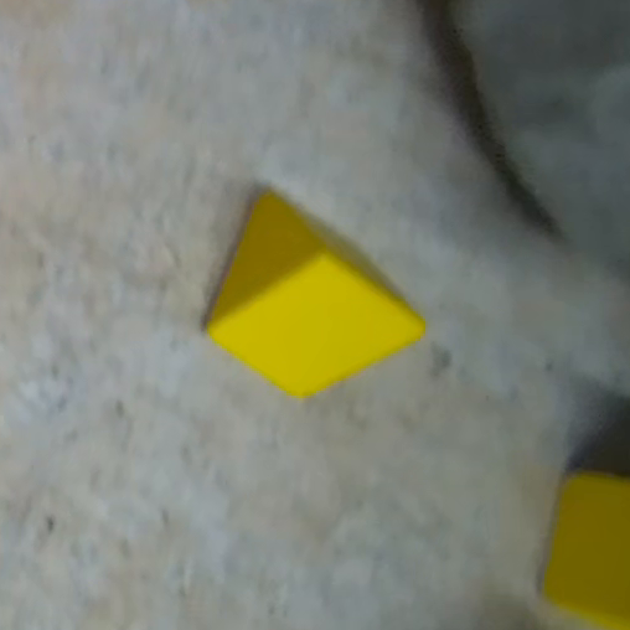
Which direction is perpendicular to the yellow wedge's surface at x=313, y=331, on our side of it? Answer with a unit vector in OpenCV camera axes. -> [0.34, 0.54, -0.77]
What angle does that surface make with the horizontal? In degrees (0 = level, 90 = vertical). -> 43 deg
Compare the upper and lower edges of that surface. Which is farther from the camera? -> The lower edge
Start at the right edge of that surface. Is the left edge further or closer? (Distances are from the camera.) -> Closer
